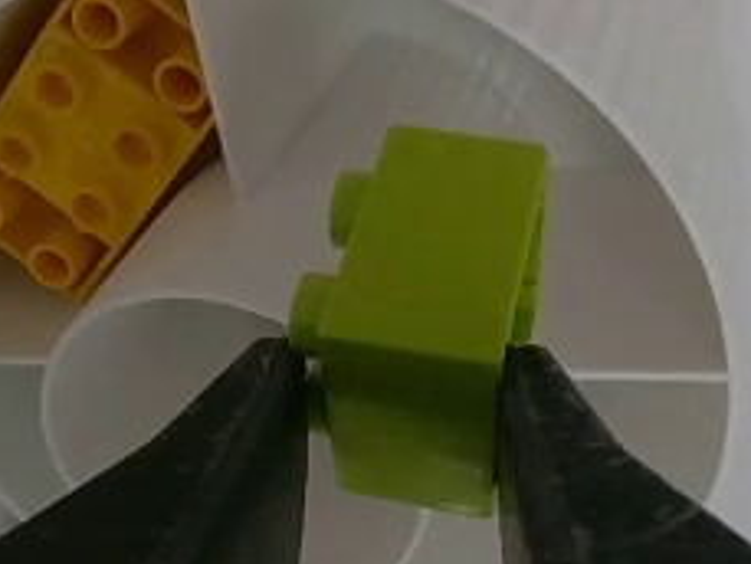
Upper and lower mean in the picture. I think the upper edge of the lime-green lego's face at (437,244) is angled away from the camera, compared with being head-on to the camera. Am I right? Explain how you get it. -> Normal (right, down, forward): x=0.00, y=-0.53, z=-0.85
Result: yes
